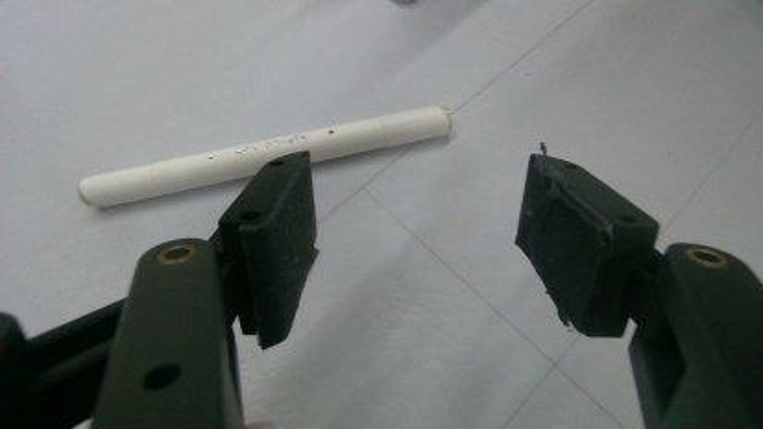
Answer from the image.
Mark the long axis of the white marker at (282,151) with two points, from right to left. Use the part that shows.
(450,116) and (79,195)
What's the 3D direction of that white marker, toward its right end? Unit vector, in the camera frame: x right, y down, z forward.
[0.97, -0.22, 0.04]
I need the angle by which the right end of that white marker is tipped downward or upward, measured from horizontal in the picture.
12° up
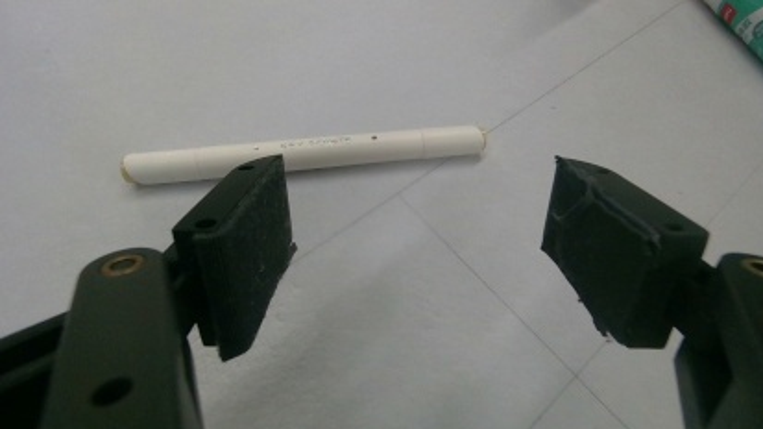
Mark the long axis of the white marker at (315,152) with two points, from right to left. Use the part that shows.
(485,139) and (120,168)
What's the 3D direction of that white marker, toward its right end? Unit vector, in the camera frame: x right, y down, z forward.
[0.99, -0.10, 0.10]
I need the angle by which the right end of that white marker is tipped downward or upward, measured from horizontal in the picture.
4° up
